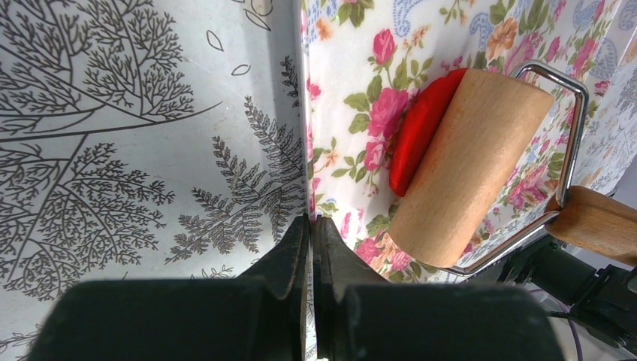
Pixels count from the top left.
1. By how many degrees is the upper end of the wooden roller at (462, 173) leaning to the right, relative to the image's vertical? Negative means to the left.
28
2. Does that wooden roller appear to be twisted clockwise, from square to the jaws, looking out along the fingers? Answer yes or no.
Yes.
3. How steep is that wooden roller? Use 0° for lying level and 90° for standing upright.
2°.
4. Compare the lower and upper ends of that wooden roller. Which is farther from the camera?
Lower.
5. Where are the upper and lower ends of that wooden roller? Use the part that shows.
(513, 78) and (416, 258)
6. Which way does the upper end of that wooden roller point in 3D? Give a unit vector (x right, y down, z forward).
(0.31, -0.87, -0.38)
